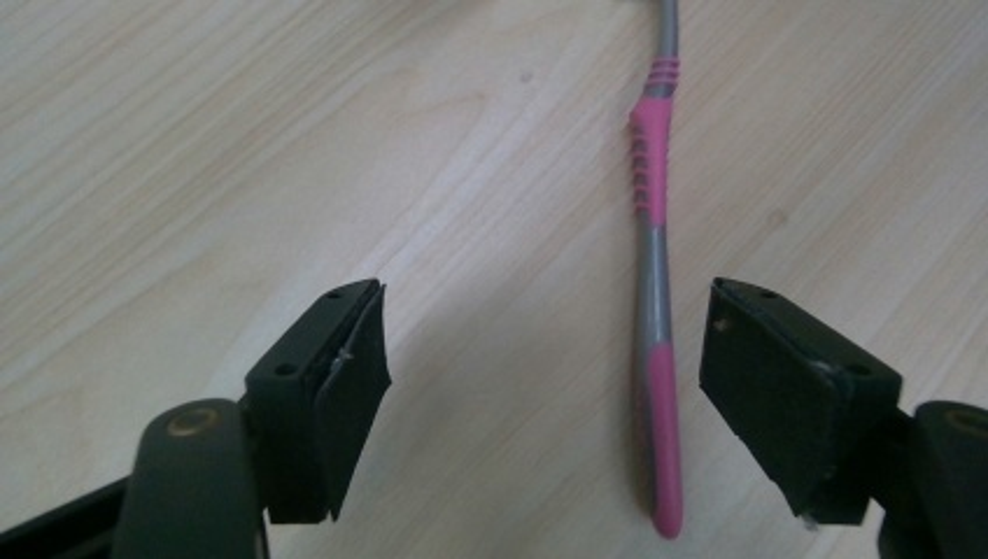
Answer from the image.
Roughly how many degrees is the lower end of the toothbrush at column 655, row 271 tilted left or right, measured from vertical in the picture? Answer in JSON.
{"direction": "right", "degrees": 1}

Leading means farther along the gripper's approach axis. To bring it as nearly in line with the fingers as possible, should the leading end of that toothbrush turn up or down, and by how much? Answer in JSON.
{"turn": "down", "degrees": 65}

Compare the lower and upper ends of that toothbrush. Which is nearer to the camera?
Lower.

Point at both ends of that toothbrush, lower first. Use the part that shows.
column 661, row 536 and column 648, row 3

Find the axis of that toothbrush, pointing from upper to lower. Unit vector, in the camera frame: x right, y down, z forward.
[-0.02, 0.99, -0.14]

